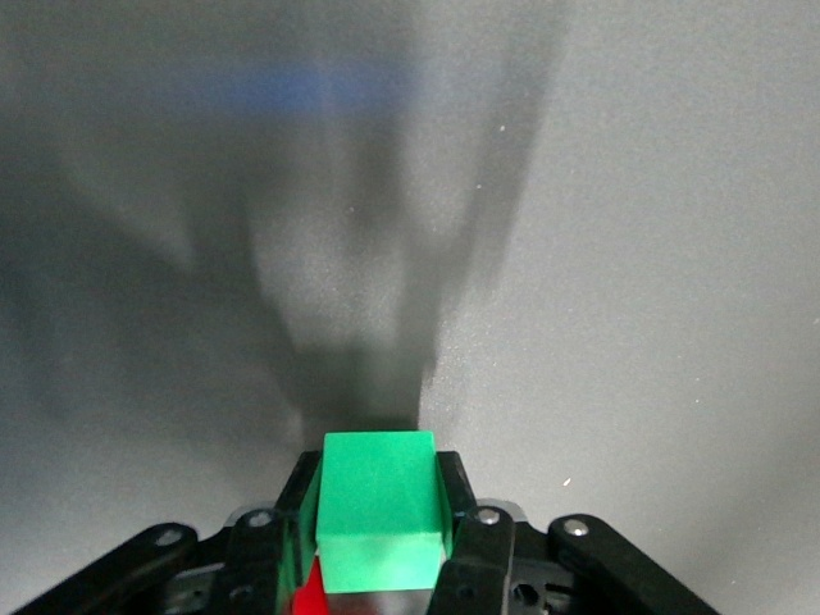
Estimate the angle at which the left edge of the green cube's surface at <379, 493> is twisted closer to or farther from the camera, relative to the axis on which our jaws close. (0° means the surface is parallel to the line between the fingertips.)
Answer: 3° closer
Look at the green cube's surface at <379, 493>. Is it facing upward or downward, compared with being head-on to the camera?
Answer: up
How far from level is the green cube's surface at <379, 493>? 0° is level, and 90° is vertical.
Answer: 86°
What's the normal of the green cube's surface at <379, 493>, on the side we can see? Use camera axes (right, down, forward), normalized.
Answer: (0.03, -0.78, -0.62)
